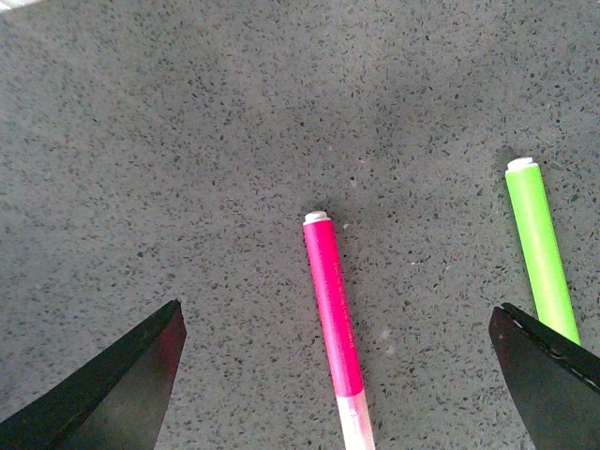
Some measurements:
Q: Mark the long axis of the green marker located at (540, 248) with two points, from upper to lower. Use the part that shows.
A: (520, 158) and (562, 344)
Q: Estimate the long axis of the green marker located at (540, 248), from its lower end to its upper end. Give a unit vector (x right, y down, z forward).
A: x=-0.20, y=-0.98, z=0.05
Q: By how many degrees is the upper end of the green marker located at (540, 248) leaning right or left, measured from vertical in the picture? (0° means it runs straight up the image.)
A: 13° left
